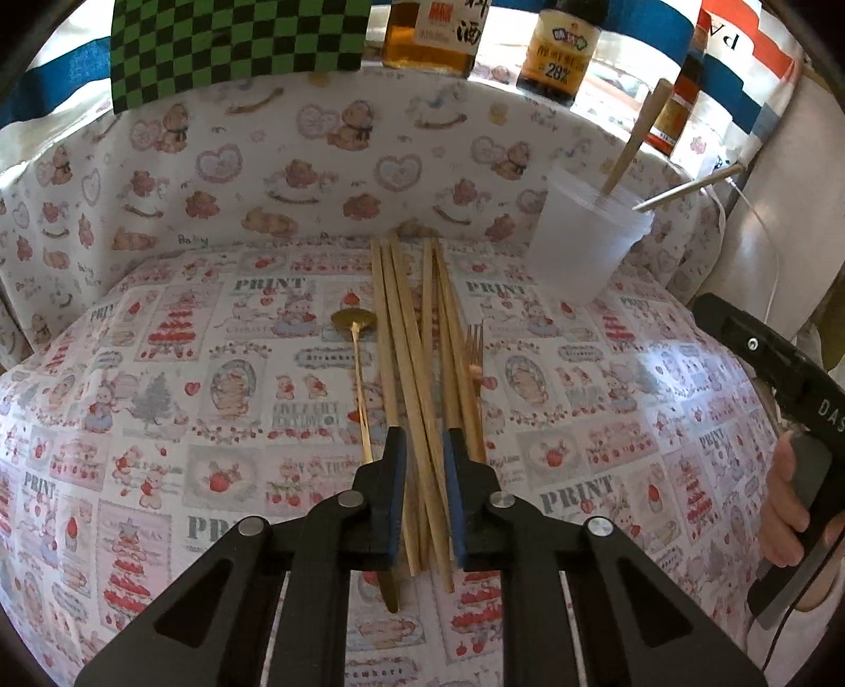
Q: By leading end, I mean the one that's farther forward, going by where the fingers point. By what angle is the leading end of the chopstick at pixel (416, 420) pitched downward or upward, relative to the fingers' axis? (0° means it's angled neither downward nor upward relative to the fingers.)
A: 35° up.
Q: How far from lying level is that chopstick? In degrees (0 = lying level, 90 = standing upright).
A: 3°.
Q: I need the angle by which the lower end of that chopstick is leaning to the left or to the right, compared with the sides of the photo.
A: 11° right.
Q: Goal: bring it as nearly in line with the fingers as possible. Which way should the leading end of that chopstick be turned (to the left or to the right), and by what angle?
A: Turn it 12° right.
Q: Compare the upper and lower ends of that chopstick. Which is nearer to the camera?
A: Lower.
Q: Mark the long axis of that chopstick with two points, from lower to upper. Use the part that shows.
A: (451, 592) and (384, 245)
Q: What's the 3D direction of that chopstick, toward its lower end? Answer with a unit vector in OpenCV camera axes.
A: x=0.17, y=0.74, z=-0.65
